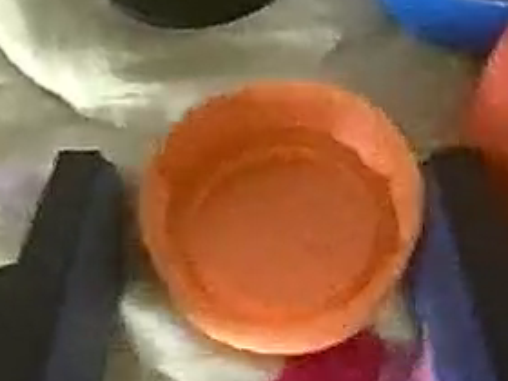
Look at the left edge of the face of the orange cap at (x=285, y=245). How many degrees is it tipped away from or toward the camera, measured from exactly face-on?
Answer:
2 deg toward
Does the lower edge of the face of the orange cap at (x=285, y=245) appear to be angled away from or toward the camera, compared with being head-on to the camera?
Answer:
toward
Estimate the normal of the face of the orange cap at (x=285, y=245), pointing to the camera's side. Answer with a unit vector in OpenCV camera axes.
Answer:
(0.01, -0.47, -0.88)
